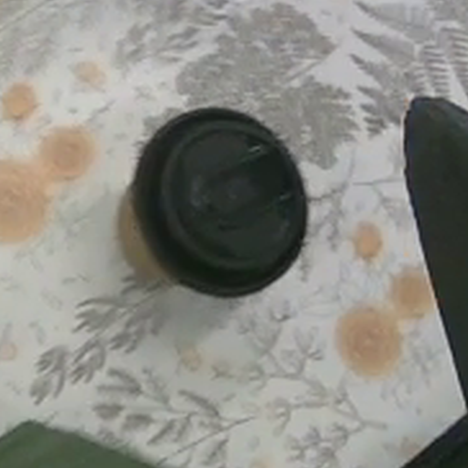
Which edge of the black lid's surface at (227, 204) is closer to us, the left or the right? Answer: Left.
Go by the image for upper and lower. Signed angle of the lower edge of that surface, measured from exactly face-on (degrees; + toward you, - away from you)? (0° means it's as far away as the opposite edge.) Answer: 12
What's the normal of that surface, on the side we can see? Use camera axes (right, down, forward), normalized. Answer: [0.31, -0.17, -0.93]
